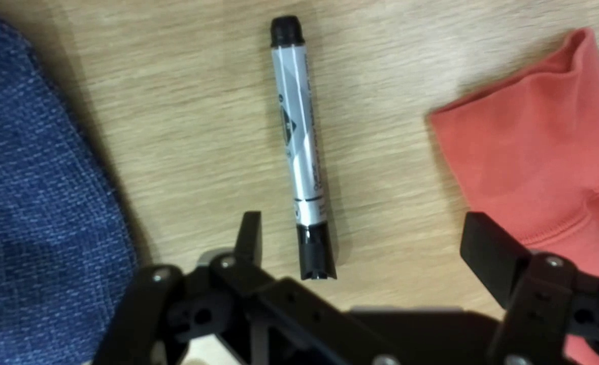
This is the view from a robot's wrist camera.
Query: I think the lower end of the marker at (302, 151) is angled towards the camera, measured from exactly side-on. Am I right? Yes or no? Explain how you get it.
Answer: Ends: lower (318, 280); upper (284, 16)
Axis, upper to lower (right, down, forward): (0.13, 0.95, 0.30)
Result: no
